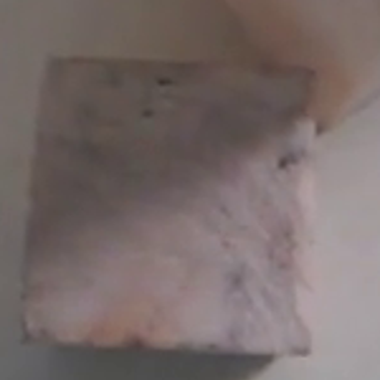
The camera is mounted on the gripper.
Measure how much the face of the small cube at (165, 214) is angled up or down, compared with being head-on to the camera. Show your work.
Normal (right, down, forward): x=0.03, y=-0.14, z=-0.99
Result: 7 degrees up

